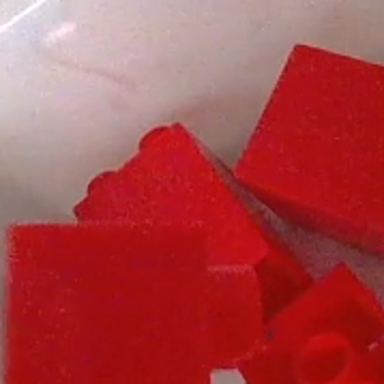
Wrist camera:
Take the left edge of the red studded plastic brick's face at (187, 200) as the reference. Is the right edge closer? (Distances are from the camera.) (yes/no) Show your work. Normal (right, down, forward): [-0.31, -0.35, -0.88]
Result: yes
